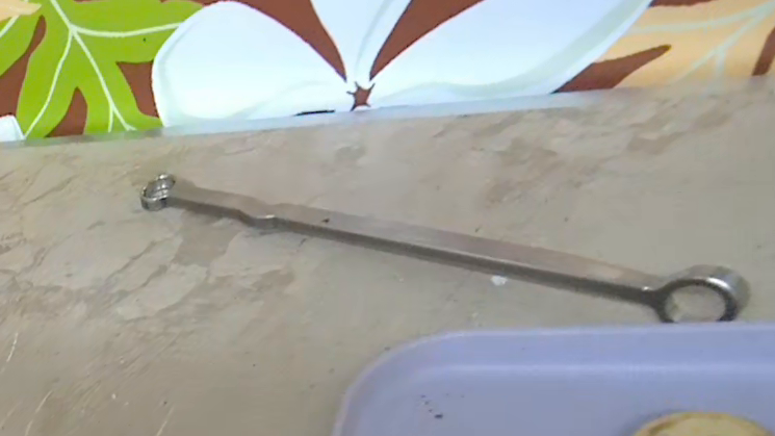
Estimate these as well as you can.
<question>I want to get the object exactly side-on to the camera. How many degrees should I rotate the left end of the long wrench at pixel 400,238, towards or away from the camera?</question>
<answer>turn it towards the camera by 27 degrees</answer>
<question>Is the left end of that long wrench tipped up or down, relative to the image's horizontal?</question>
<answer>up</answer>
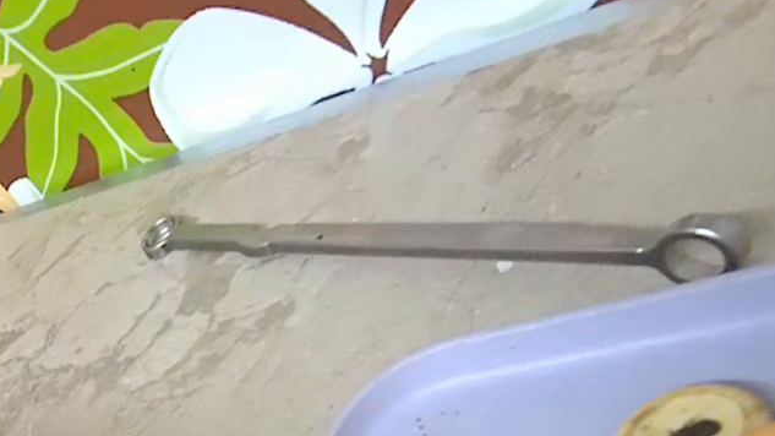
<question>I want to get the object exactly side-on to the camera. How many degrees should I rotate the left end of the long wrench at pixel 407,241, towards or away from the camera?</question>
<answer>turn it towards the camera by 38 degrees</answer>
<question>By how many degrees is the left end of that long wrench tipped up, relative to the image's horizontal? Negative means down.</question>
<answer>1</answer>
